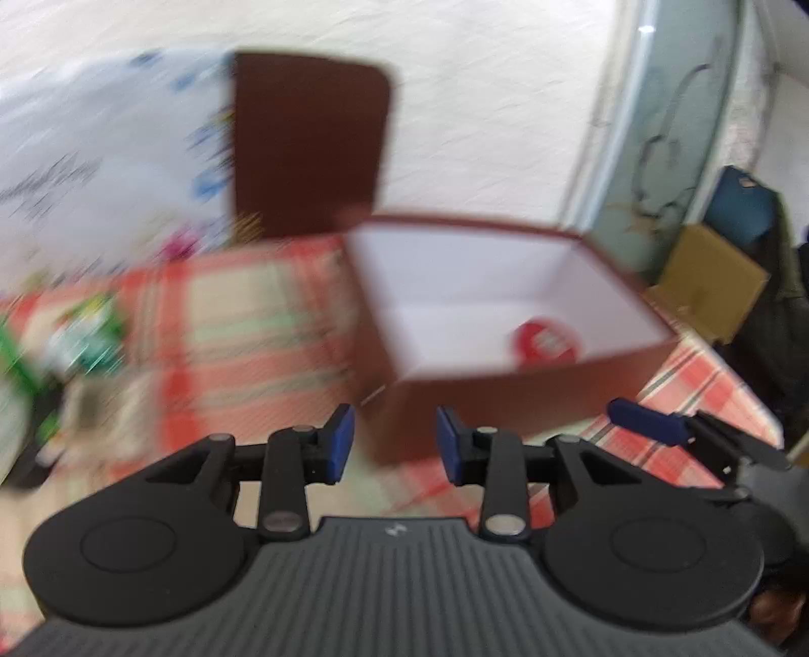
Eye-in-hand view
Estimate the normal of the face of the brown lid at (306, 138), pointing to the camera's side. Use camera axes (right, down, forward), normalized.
(0.51, 0.57, -0.64)
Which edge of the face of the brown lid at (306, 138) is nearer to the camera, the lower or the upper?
upper
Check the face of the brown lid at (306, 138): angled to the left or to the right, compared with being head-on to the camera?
right
